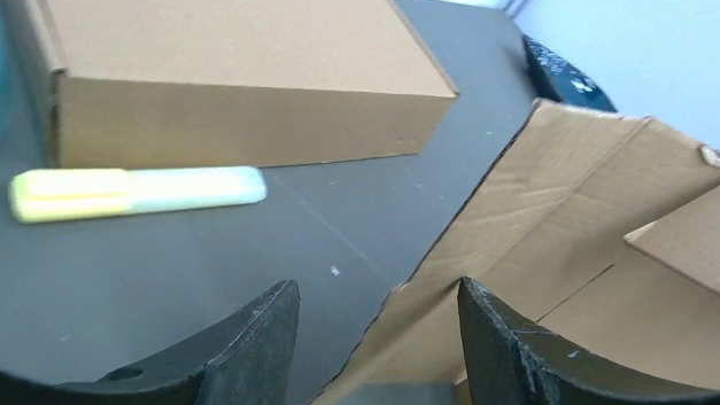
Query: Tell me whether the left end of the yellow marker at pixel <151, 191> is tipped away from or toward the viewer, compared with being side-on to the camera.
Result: Toward the viewer
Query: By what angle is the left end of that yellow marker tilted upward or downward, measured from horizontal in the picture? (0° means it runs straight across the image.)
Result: Downward by 4 degrees
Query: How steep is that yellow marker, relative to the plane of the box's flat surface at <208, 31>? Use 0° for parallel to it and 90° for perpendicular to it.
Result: 2 degrees
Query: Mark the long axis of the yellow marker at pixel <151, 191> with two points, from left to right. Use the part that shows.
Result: <9, 200> and <265, 183>
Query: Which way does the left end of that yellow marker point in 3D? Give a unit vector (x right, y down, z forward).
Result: (-0.74, 0.09, -0.66)
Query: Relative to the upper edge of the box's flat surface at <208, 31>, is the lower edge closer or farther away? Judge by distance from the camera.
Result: Closer
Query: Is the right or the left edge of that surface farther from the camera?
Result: The right edge
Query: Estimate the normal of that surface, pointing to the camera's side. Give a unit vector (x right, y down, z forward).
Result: (0.48, -0.57, -0.67)
